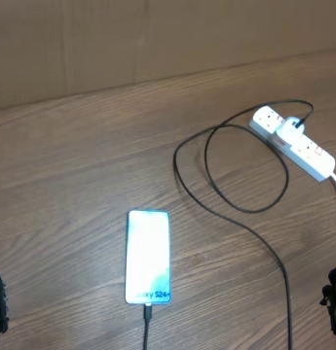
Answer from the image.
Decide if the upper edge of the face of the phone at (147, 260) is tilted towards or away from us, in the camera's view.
Away
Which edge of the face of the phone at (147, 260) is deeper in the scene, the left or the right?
Right
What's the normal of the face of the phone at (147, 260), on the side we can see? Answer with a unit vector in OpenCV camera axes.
[0.22, -0.40, -0.89]
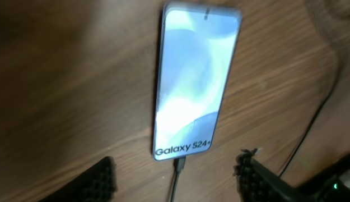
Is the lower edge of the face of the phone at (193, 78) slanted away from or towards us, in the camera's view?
Away
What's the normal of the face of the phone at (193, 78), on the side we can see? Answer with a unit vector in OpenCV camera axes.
[0.39, 0.44, -0.81]
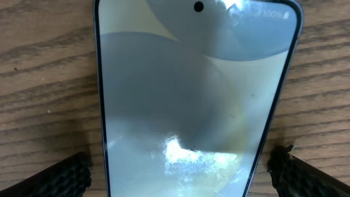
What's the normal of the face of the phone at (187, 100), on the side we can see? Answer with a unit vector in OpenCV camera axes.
[-0.04, 0.38, -0.92]
